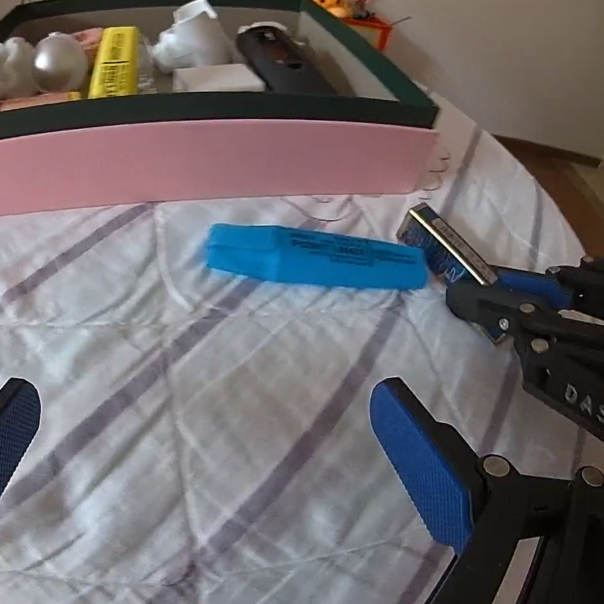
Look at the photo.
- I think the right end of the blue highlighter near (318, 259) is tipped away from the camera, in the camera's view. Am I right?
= yep
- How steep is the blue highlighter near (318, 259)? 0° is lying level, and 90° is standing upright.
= 2 degrees
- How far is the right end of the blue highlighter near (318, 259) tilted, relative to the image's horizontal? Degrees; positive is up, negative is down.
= -7
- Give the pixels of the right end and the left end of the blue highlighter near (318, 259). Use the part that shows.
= (428, 274) and (207, 245)
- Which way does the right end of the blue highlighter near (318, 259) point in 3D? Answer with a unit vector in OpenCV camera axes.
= [0.96, 0.11, 0.24]
